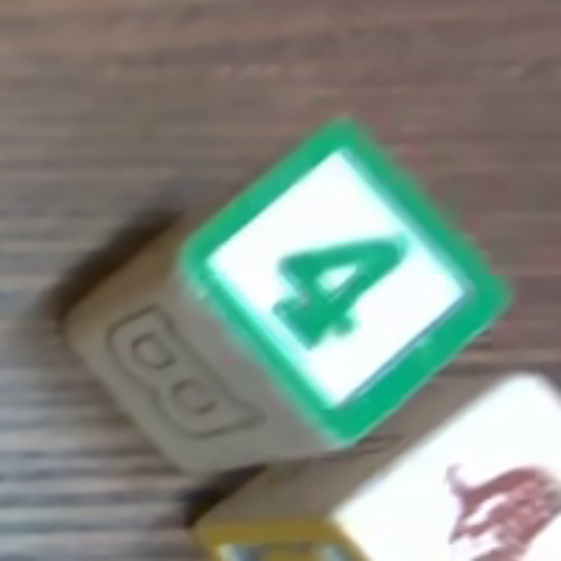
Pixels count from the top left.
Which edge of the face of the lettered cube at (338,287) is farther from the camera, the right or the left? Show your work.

Normal (right, down, forward): x=0.54, y=-0.31, z=-0.78
Result: Right

